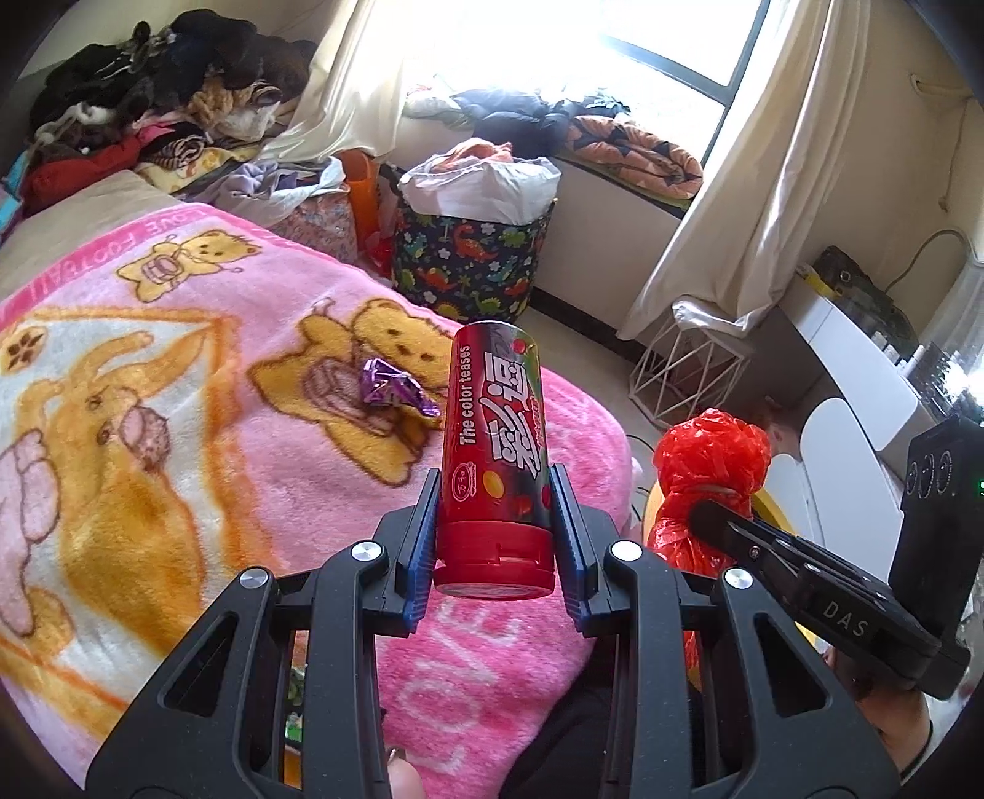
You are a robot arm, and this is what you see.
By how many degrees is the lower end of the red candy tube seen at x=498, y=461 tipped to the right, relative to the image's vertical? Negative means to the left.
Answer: 0
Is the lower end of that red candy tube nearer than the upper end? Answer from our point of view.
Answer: yep
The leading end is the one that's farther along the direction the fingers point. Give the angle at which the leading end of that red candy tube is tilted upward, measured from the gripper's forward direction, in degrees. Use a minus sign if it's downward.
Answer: 39
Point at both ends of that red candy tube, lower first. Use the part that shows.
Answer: x=499, y=601 and x=497, y=320
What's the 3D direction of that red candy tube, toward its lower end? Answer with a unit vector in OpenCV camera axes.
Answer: x=0.00, y=0.82, z=-0.57
